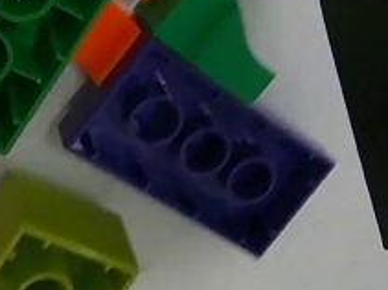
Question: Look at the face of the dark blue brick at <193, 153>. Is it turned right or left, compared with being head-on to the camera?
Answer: right

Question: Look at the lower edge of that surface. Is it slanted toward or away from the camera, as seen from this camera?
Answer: away from the camera

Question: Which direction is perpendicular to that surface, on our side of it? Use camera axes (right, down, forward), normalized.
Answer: x=0.33, y=0.56, z=-0.76

